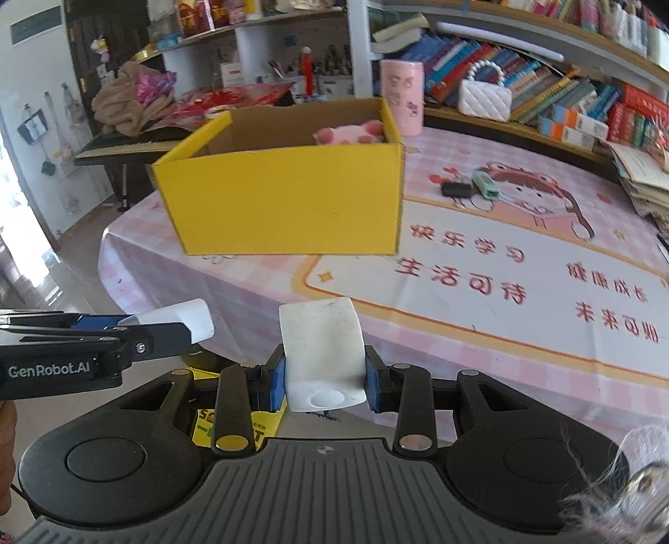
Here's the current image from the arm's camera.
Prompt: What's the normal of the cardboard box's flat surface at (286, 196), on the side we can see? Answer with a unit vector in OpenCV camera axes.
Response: x=-0.07, y=0.69, z=-0.72

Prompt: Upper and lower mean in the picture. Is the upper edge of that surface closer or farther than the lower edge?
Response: closer

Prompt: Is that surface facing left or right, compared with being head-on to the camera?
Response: left

